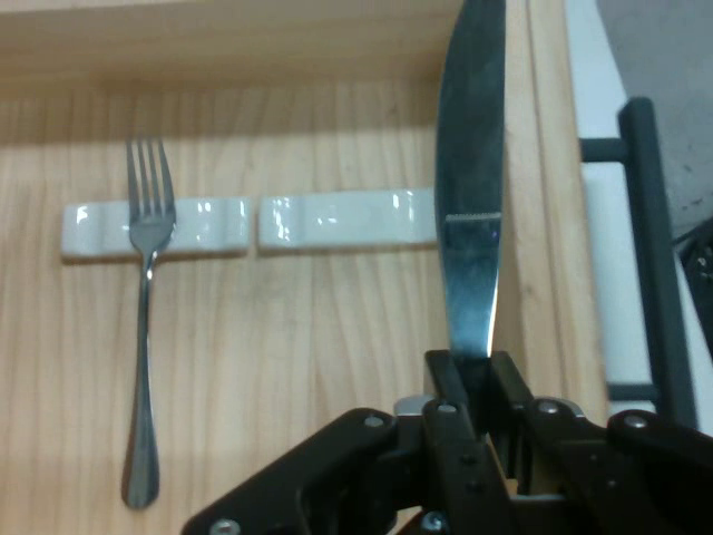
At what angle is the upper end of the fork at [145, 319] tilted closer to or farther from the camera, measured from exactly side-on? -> farther by 6°
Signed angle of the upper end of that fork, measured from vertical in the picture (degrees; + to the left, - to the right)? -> -2
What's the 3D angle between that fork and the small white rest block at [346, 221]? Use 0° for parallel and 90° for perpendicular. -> 88°
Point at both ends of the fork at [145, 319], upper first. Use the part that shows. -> [150, 139] and [138, 508]
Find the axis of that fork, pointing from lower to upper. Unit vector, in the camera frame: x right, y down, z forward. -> (-0.02, -0.98, 0.17)
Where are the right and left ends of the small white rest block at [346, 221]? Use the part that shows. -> [434, 215] and [258, 226]
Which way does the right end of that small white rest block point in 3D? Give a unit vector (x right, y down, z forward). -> (1.00, -0.06, -0.06)
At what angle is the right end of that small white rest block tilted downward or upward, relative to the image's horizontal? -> up by 4°
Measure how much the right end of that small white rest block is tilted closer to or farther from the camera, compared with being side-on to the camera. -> closer by 4°
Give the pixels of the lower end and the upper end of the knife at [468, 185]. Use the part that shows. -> [471, 358] and [466, 0]
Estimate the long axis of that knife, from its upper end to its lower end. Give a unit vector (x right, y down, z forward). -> (0.04, 0.99, 0.14)
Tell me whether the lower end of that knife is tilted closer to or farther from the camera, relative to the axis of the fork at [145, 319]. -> farther
